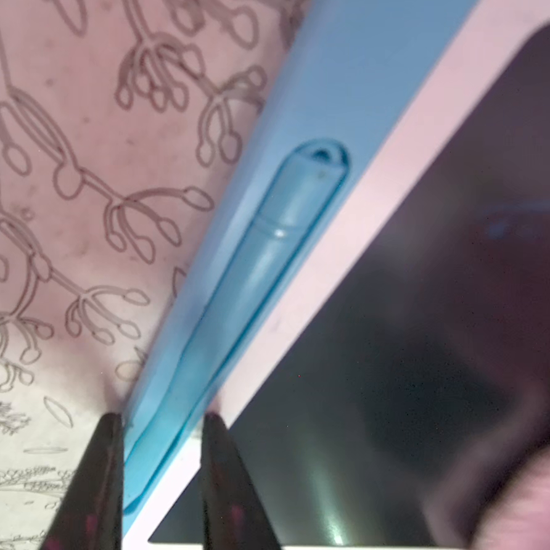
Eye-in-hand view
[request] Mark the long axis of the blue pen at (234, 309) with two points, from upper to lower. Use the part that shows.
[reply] (331, 139) and (122, 503)
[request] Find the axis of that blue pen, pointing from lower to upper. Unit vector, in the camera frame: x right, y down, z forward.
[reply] x=0.45, y=-0.68, z=-0.58
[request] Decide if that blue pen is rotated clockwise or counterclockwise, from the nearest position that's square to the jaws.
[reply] clockwise
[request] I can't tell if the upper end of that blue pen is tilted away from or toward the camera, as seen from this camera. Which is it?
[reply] toward
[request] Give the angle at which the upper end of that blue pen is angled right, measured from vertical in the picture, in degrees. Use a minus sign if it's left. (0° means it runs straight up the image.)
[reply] 30
